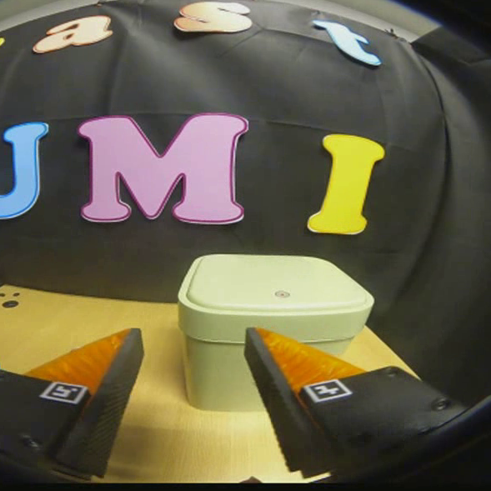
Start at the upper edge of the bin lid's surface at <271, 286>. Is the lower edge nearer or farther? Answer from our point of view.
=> nearer
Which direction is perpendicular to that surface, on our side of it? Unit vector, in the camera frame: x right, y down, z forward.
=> x=0.06, y=-0.97, z=-0.23
